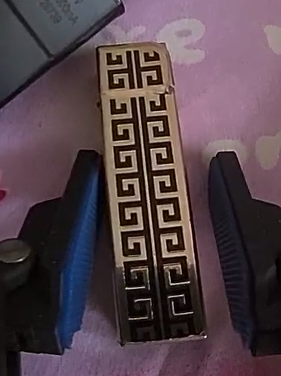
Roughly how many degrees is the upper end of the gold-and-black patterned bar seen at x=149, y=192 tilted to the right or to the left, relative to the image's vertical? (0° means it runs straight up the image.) 6° left.
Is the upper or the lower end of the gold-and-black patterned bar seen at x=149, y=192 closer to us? Lower.
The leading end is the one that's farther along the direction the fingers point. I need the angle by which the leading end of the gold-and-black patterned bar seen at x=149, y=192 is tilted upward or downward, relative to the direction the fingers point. 45° up.
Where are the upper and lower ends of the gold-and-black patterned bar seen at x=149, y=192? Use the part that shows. x=134, y=43 and x=165, y=340
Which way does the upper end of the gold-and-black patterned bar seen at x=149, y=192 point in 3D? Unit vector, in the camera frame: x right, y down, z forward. x=-0.09, y=-0.97, z=0.22
